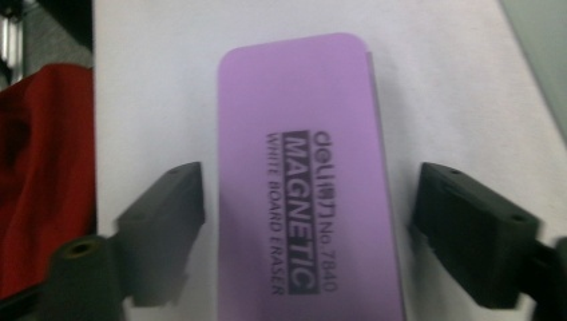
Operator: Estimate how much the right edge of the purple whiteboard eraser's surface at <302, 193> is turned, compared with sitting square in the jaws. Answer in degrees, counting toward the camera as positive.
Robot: 11
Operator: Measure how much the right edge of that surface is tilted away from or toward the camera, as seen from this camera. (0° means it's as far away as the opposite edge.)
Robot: Toward by 7°
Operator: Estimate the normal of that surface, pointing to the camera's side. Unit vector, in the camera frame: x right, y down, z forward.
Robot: [-0.18, -0.21, -0.96]
